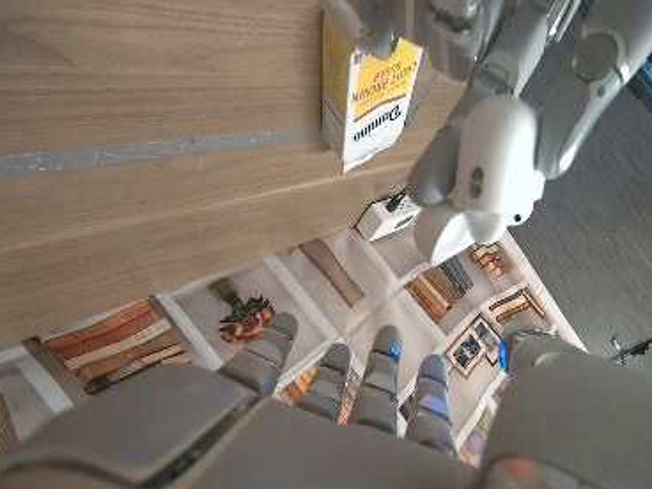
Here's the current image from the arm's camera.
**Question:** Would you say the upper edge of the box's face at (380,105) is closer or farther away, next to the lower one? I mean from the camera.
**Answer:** Closer.

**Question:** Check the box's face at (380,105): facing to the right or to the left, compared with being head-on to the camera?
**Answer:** To the right.

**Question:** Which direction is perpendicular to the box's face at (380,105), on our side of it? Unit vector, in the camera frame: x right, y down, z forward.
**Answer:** x=0.52, y=0.79, z=-0.32

